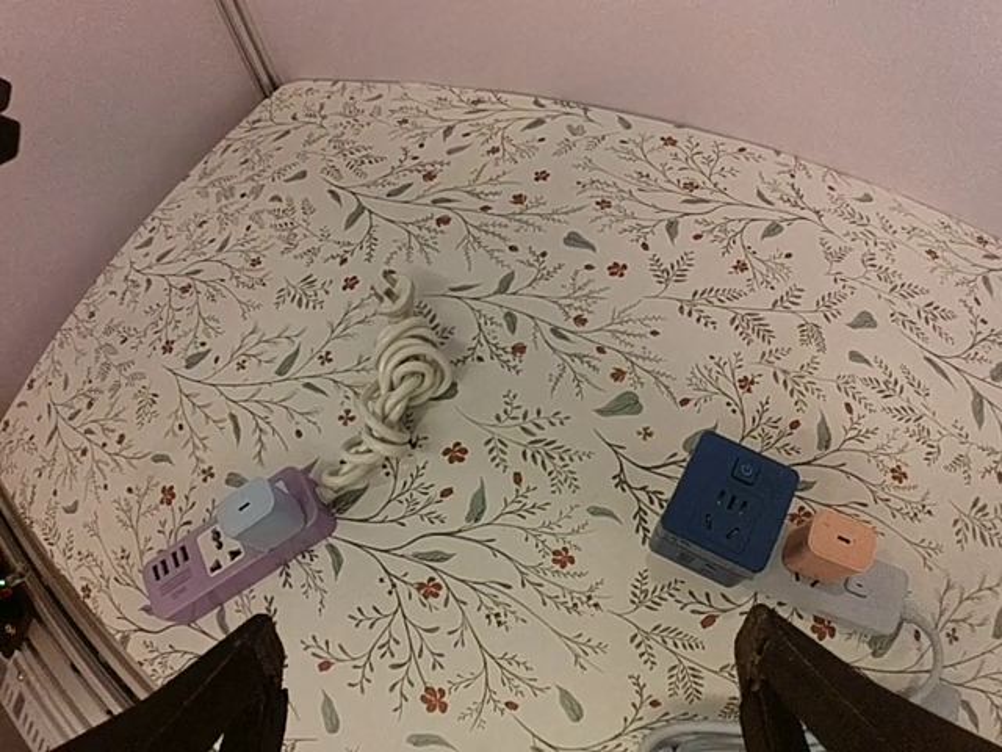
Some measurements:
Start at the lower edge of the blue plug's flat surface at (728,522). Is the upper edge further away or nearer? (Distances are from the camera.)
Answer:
Further away.
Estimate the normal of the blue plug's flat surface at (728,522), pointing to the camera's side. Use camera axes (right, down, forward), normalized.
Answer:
x=-0.18, y=-0.48, z=-0.86
